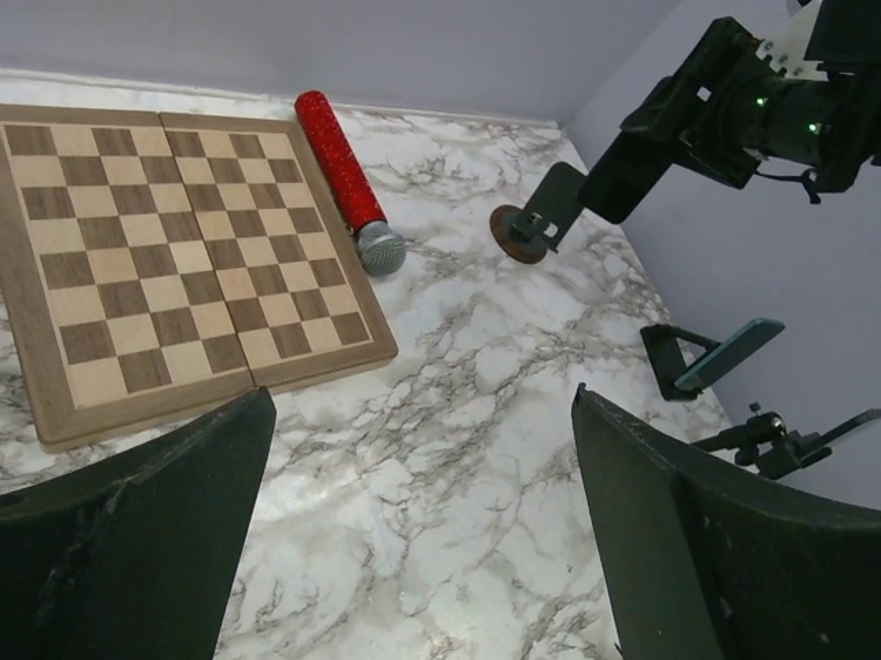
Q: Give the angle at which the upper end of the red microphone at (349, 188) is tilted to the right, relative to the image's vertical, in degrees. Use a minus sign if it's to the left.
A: -26
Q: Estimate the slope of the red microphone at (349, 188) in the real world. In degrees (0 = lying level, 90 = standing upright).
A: 3°
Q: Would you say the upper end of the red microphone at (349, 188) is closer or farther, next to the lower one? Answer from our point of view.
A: Farther
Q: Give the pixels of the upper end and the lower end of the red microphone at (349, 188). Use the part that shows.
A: (303, 94) and (392, 273)
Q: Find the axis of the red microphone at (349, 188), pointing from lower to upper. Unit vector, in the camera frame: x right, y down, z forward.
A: [-0.43, -0.85, 0.29]
